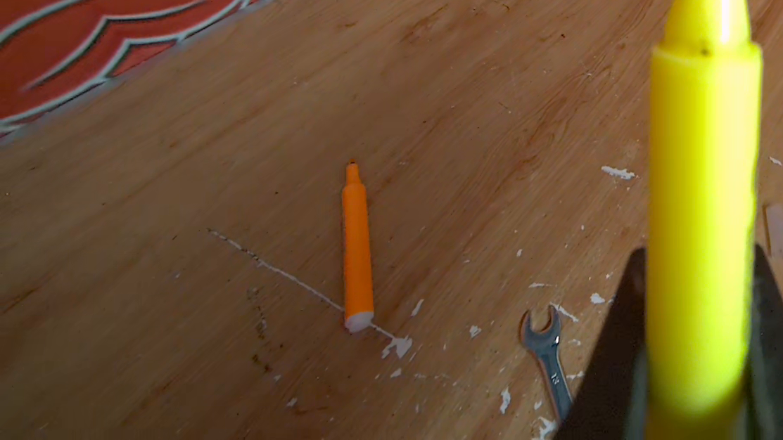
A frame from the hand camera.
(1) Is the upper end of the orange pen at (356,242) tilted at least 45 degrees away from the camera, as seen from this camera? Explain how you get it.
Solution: Ends: upper (352,160); lower (359,332)
Axis, lower to upper (right, down, forward): [-0.16, -0.84, 0.52]
Result: no
